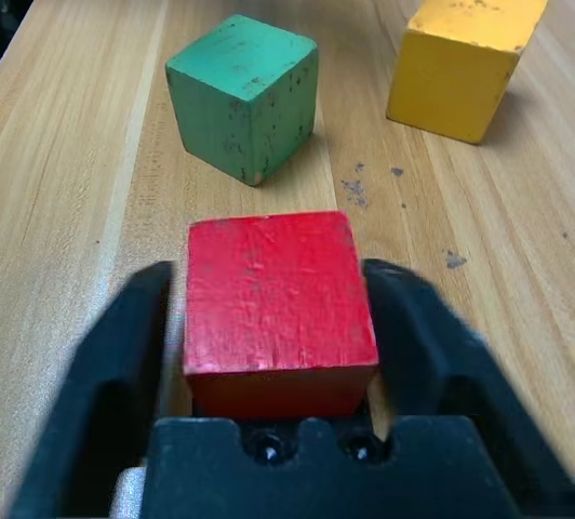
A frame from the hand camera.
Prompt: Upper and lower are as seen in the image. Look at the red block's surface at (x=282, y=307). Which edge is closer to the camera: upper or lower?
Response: The lower edge

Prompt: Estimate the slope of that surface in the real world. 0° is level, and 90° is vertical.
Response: 4°

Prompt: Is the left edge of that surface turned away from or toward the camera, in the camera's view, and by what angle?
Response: Toward the camera by 1°

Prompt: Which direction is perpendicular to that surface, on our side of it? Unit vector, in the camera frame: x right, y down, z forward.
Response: [0.03, -0.51, -0.86]

